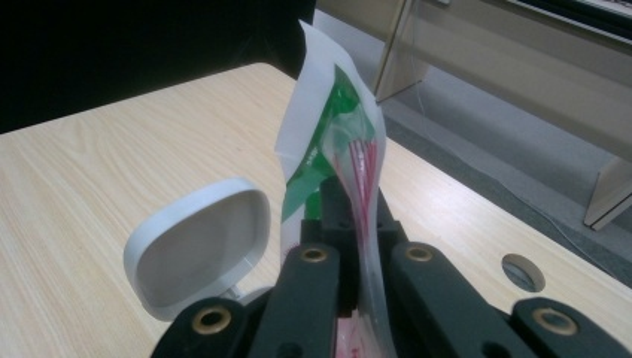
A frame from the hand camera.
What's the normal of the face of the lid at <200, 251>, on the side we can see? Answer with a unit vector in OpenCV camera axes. x=0.72, y=0.58, z=-0.39
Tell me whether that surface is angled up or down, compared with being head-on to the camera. Down.
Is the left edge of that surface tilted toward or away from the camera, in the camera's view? Toward the camera.
